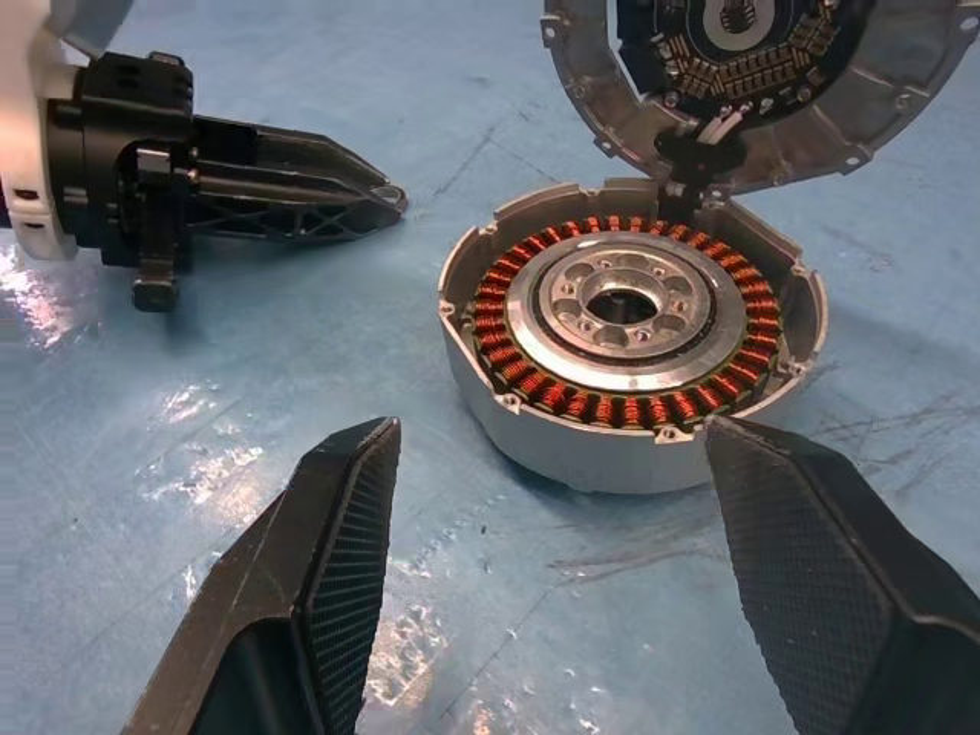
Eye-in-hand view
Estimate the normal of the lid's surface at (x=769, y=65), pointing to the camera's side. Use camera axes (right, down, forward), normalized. x=-0.37, y=0.71, z=-0.60
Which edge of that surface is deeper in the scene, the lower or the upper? lower
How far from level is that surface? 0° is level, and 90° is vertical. 89°
